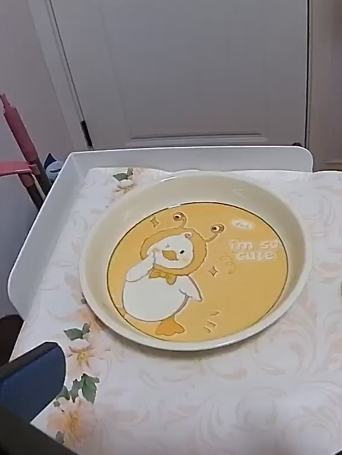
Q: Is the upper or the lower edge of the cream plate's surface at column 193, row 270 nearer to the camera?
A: lower
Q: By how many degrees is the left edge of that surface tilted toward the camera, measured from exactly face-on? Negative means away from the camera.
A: -8
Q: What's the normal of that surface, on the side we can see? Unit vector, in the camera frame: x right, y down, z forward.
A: x=-0.14, y=-0.69, z=-0.71
